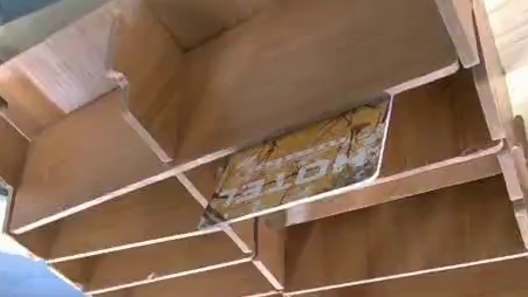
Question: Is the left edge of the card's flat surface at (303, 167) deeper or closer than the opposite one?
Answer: deeper

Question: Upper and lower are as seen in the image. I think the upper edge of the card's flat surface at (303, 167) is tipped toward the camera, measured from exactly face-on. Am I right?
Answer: no

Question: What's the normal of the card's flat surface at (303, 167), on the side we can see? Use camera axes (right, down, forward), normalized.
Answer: (-0.49, -0.78, -0.38)

